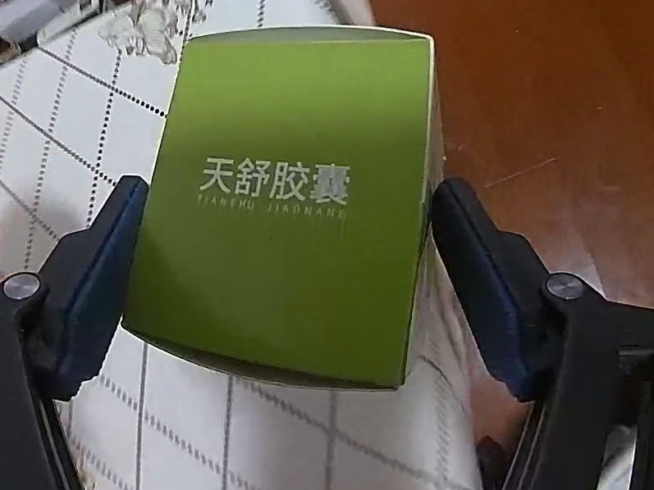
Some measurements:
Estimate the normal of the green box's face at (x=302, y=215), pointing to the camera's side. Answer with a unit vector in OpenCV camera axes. [-0.19, -0.18, -0.96]
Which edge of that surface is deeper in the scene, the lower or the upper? The upper edge.
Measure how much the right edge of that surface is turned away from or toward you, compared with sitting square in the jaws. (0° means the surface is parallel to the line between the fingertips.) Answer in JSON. {"direction": "toward", "degrees": 15}
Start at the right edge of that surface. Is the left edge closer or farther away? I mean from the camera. Farther away.
